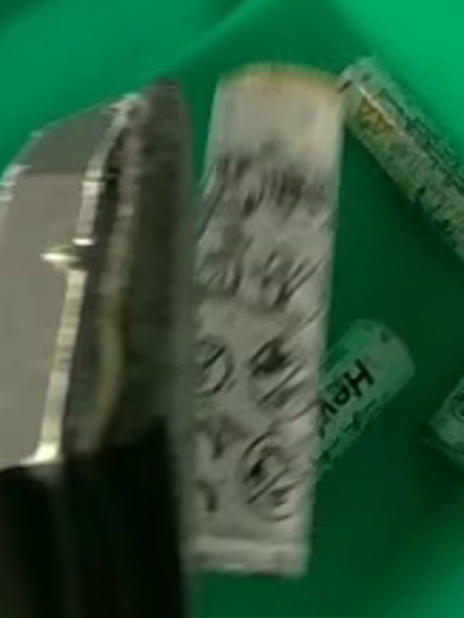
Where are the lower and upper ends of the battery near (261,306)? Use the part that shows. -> (252,574) and (270,63)
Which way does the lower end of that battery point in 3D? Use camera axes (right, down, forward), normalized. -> x=-0.05, y=0.99, z=-0.16
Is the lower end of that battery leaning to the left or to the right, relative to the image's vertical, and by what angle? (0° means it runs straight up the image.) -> to the left by 2 degrees
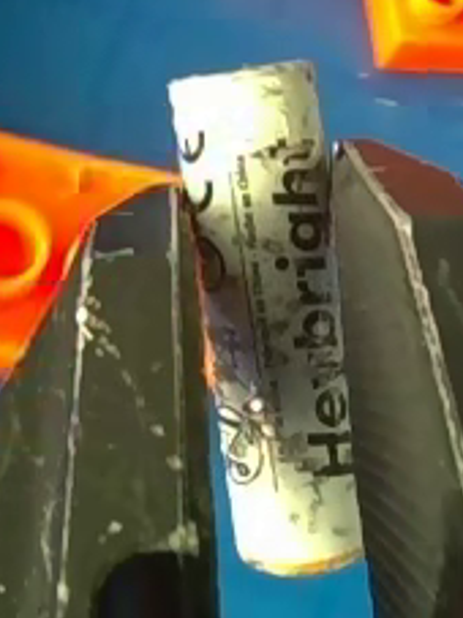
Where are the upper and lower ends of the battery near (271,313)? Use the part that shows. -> (246,67) and (297,576)
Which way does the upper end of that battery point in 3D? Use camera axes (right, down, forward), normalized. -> x=-0.10, y=-0.97, z=-0.22
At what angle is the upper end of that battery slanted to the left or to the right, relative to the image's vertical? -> to the left by 6 degrees
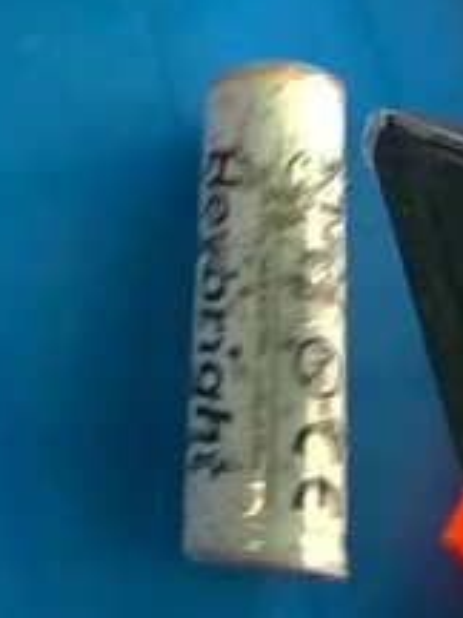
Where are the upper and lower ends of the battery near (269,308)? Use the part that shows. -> (275,65) and (261,571)
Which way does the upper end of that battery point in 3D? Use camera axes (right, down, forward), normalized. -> x=0.07, y=-0.97, z=0.23
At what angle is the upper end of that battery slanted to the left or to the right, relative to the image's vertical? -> to the right by 2 degrees
